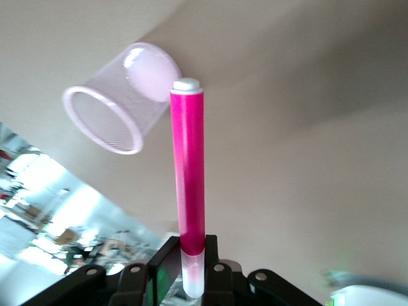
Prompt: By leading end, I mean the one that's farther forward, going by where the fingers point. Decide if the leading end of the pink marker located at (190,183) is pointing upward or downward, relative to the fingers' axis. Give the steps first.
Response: Ends: lower (193,298); upper (186,78)
Axis, upper to lower (right, down, forward): (0.00, 0.90, 0.43)
Fingers: (0.01, -0.08, 1.00)
Result: downward

